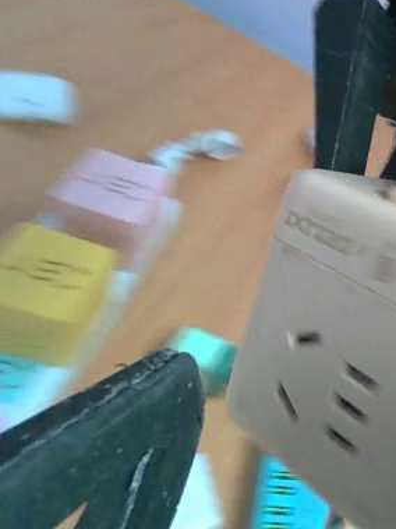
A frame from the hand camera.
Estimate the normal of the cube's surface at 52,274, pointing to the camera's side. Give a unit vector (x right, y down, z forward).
(0.14, -0.57, -0.81)

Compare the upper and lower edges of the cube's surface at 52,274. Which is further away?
Upper

